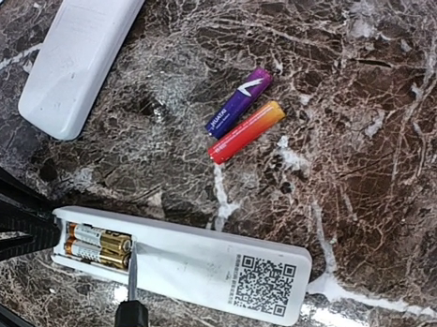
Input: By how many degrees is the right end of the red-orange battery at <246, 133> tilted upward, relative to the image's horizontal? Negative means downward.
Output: 38
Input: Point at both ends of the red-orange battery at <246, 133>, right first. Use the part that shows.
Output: <280, 106> and <212, 159>
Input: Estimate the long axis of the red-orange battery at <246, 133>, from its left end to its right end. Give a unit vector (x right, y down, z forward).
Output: (0.78, -0.60, -0.17)
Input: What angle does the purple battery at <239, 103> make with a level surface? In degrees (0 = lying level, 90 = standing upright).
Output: 1 degree
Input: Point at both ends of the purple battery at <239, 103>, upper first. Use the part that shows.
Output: <267, 71> and <211, 135>
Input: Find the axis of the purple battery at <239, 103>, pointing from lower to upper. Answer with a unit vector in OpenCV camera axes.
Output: (0.67, -0.73, -0.15)
